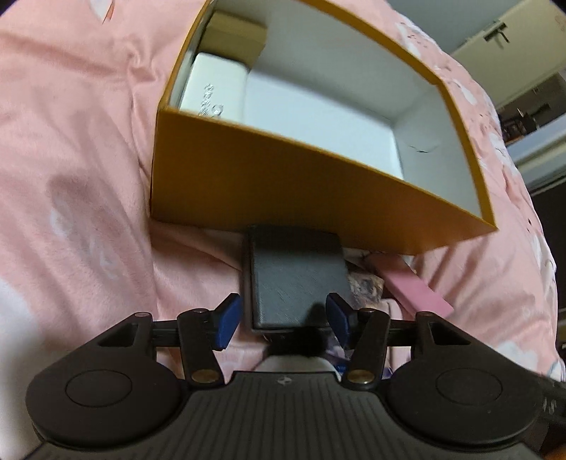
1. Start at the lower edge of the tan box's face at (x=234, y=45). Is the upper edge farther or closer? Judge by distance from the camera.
closer
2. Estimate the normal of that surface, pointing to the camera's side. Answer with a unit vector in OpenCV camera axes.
(0.06, 0.92, -0.39)
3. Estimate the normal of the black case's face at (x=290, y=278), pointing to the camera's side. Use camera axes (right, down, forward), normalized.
(0.37, -0.46, -0.81)
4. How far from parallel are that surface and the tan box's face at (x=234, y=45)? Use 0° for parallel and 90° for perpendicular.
85 degrees
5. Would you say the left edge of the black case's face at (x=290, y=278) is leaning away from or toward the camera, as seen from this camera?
toward
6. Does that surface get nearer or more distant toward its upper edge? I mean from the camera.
more distant
